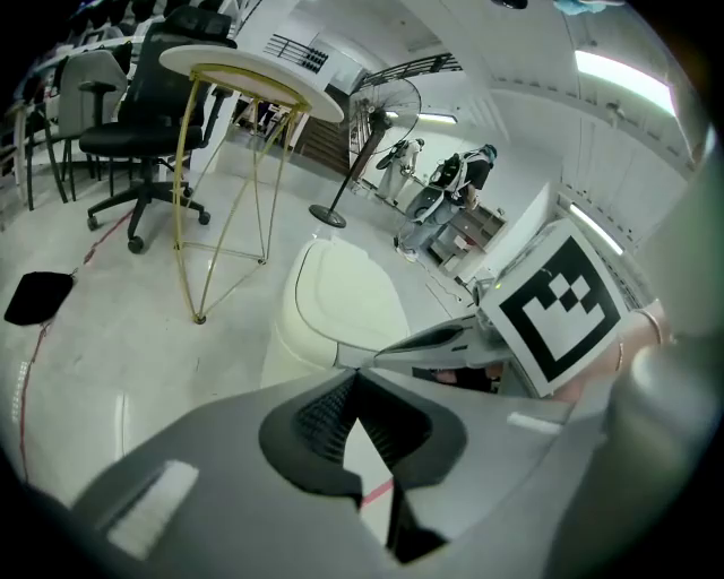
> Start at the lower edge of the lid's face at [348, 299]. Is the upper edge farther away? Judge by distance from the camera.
Yes.
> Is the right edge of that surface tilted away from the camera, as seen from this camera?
Yes.
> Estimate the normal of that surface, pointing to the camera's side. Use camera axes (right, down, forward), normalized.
(0.56, -0.66, -0.50)
